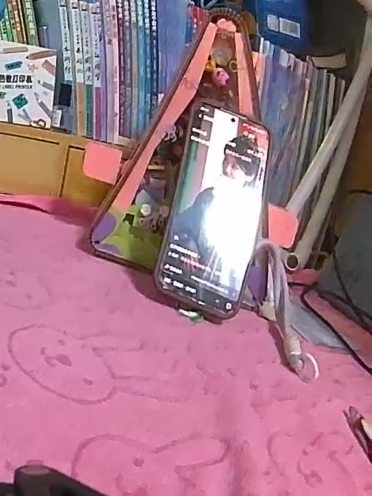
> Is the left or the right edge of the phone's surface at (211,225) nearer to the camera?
Left
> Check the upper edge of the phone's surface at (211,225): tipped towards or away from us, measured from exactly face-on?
Away
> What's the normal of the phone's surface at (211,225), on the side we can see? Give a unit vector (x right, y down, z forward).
[0.22, -0.19, -0.96]
